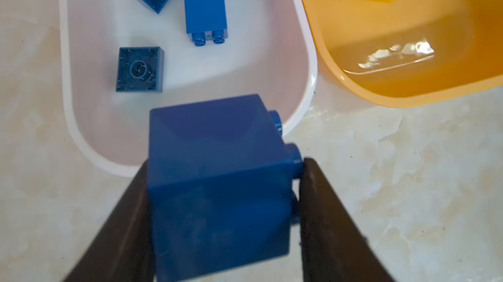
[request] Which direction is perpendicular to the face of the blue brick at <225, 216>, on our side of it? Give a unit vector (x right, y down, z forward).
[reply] (0.24, 0.58, -0.78)
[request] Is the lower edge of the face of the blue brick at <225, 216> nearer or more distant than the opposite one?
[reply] More distant.
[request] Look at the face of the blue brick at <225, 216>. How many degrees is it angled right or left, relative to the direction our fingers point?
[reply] Right by 10°.
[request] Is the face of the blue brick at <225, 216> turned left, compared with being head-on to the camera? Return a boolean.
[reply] False
